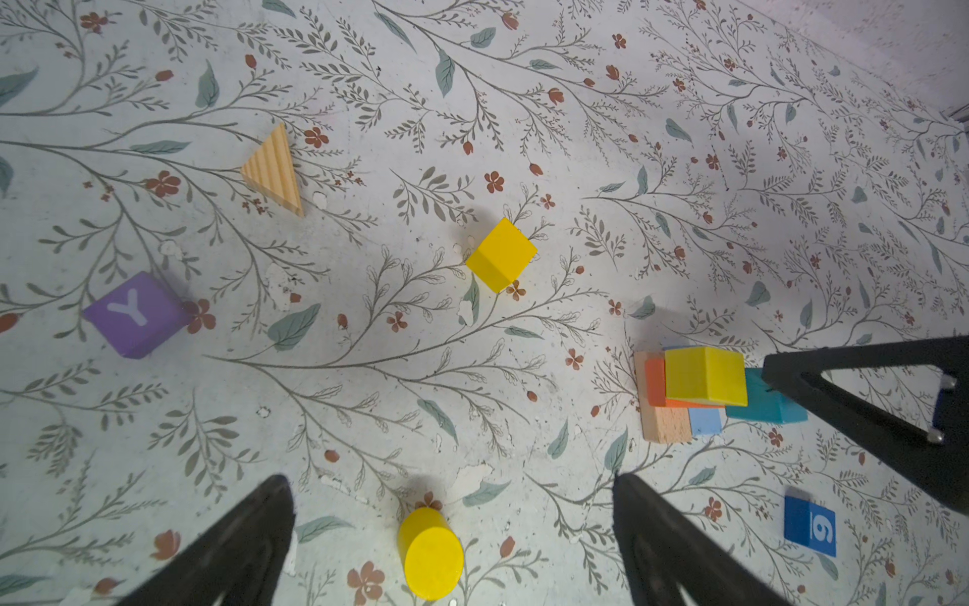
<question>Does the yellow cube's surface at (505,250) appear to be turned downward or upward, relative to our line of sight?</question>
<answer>up</answer>
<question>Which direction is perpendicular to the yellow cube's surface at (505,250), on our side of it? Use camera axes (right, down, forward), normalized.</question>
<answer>(0.31, -0.21, -0.93)</answer>
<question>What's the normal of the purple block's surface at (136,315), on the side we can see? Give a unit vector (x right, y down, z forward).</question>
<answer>(0.34, -0.22, -0.92)</answer>
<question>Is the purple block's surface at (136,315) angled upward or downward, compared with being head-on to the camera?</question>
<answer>up</answer>
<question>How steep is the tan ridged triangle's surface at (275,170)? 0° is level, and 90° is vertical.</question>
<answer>1 deg</answer>
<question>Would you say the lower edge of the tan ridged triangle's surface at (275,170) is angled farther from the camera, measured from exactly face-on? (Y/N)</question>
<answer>N</answer>
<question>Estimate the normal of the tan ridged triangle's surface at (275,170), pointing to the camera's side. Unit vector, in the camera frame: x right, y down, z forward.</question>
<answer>(0.33, -0.21, -0.92)</answer>
